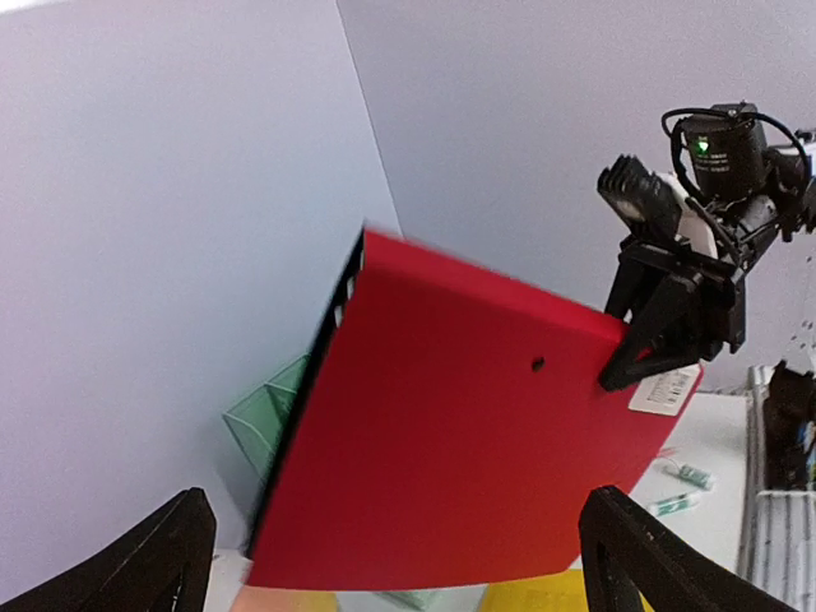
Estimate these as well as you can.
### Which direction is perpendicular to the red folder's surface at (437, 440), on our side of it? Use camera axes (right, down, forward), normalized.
x=0.31, y=0.39, z=-0.87

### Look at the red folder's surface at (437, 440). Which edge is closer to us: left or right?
The left edge

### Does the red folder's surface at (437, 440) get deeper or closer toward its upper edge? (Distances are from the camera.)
Closer

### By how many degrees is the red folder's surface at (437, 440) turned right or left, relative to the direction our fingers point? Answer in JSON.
{"direction": "right", "degrees": 17}

